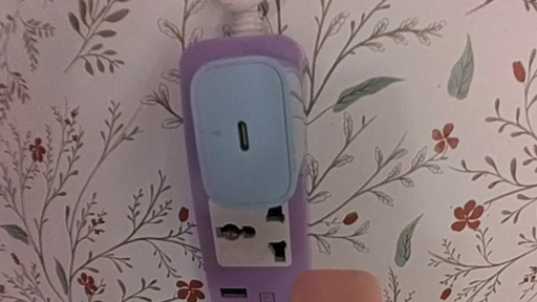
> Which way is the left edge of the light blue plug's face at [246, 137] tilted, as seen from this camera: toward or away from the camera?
away from the camera
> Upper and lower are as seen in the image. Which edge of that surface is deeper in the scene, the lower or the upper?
the lower edge
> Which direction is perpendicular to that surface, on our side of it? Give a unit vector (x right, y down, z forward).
(-0.10, 0.23, -0.97)
